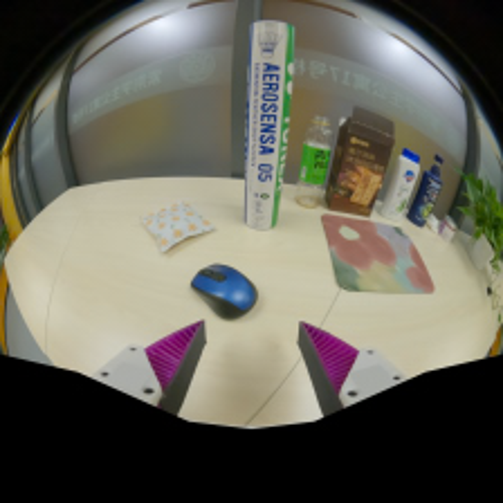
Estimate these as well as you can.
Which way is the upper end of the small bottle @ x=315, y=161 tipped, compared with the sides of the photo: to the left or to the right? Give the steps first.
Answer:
Ends: upper x=322, y=116; lower x=306, y=206
Result: right
